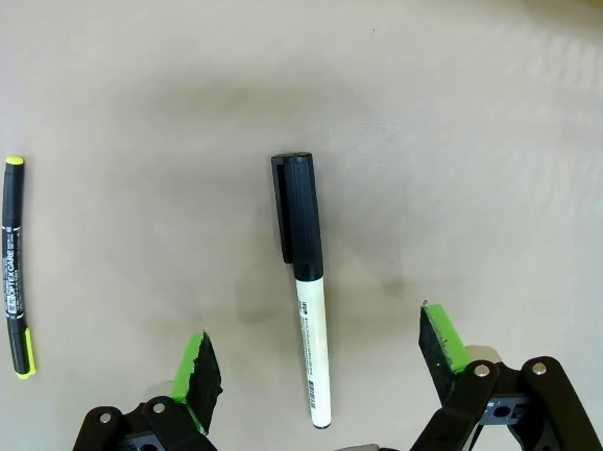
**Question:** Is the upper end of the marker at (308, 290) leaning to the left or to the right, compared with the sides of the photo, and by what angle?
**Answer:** 7 degrees left

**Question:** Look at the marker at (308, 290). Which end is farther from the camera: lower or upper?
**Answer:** lower

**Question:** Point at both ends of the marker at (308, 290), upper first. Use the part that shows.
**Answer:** (291, 153) and (324, 427)

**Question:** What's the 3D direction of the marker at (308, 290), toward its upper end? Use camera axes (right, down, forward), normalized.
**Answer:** x=-0.12, y=-0.94, z=-0.33

